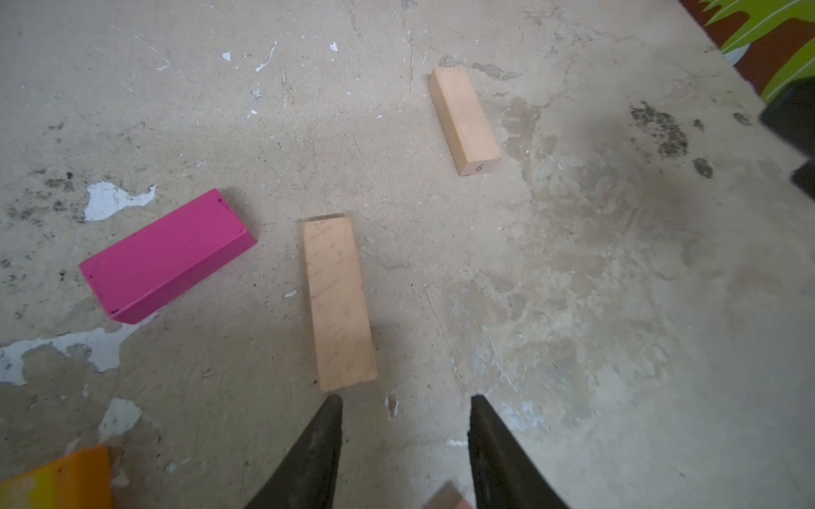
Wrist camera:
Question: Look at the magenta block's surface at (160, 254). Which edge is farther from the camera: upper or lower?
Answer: Upper.

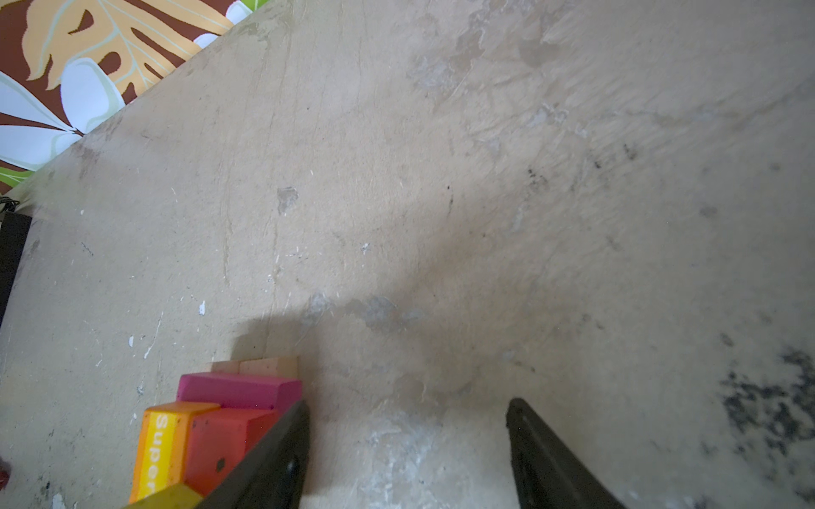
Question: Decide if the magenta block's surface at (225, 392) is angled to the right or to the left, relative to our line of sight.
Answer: Left.

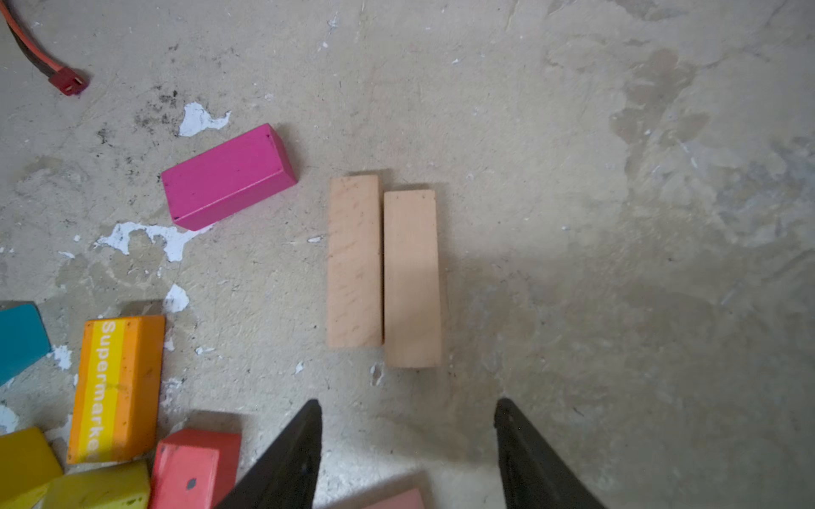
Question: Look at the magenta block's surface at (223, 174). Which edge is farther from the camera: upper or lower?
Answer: Upper.

